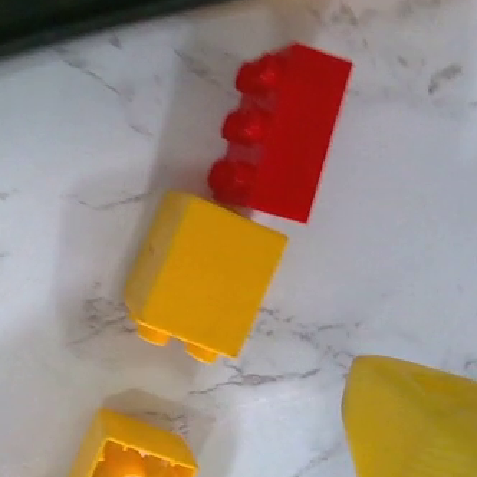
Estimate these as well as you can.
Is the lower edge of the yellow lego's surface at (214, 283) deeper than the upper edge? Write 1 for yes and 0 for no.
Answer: 1
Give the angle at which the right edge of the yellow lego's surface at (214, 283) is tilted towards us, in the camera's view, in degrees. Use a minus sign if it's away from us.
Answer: -18
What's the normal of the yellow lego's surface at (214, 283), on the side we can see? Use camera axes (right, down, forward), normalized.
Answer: (0.34, 0.14, -0.93)
